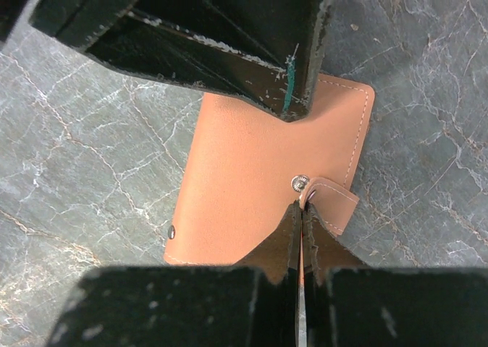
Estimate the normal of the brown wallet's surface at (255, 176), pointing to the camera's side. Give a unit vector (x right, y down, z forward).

(-0.12, 0.20, -0.97)

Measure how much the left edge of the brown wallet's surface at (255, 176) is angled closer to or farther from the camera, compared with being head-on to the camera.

Farther by 5 deg

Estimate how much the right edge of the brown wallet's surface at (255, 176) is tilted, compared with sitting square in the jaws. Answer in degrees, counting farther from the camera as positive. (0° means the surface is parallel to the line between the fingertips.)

4

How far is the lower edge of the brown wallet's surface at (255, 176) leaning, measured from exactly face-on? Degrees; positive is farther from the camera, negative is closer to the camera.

12

